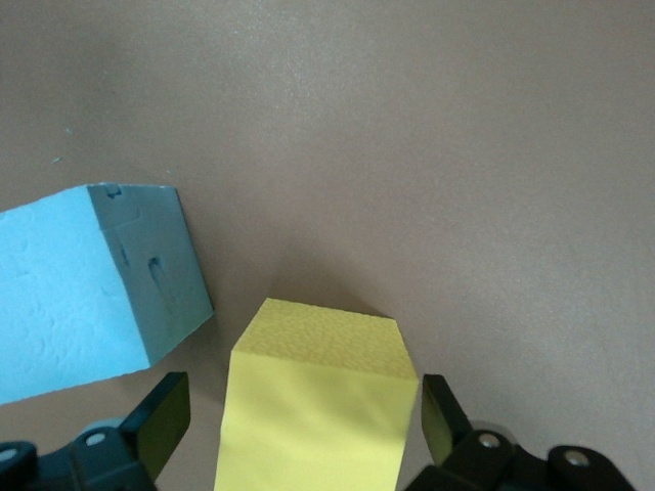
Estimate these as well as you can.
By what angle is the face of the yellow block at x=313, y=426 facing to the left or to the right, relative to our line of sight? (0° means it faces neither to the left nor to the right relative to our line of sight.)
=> 3 degrees to the left
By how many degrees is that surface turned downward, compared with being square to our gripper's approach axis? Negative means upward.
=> 2
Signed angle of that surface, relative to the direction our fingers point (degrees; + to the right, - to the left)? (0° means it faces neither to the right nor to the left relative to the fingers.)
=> -1
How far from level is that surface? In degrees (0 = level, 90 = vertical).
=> 2 degrees
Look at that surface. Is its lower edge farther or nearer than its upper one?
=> farther
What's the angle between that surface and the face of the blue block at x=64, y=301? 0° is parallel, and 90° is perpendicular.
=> 2 degrees
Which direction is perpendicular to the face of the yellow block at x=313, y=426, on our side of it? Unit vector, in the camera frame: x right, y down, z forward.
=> x=-0.02, y=0.12, z=-0.99
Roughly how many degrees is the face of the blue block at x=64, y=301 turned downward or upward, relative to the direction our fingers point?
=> 3 degrees downward
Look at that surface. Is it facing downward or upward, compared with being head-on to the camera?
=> downward
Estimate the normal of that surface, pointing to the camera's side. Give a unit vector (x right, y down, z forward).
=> x=-0.05, y=0.12, z=-0.99
